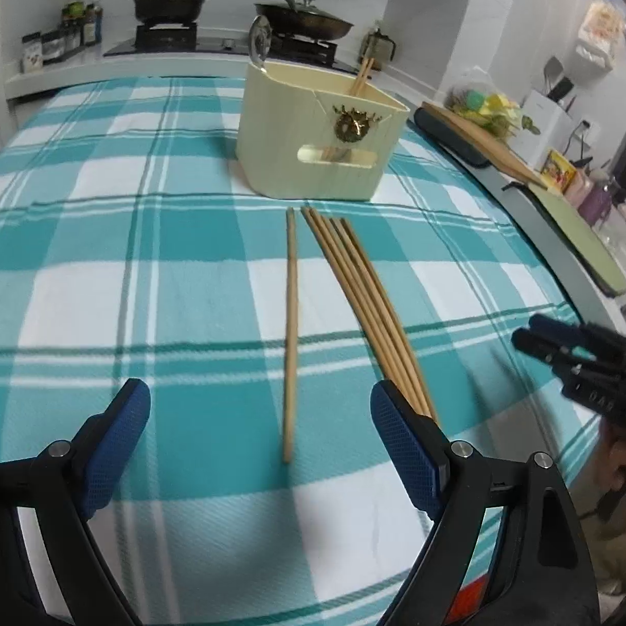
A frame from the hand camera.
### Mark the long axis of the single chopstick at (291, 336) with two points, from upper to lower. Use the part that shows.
(291, 208) and (287, 464)

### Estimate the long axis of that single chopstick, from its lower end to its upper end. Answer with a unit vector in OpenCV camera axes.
(-0.03, -0.81, 0.59)

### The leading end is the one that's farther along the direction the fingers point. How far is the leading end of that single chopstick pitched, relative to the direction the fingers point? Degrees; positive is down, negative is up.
-36

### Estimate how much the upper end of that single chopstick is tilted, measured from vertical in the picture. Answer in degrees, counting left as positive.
-1

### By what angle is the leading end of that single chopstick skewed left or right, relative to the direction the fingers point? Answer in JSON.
{"direction": "right", "degrees": 5}

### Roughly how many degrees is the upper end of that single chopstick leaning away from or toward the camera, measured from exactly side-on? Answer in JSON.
{"direction": "away", "degrees": 38}

